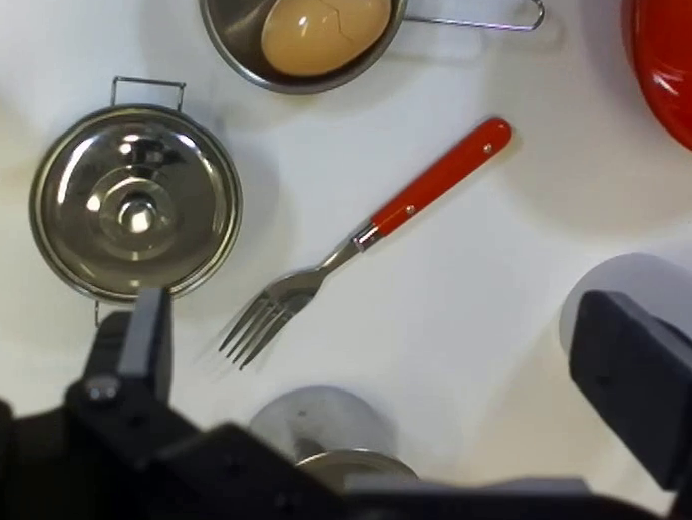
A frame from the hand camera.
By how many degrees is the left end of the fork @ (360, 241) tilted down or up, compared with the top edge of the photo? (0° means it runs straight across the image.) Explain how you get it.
Ends: left (219, 350); right (510, 125)
Result: 38° down
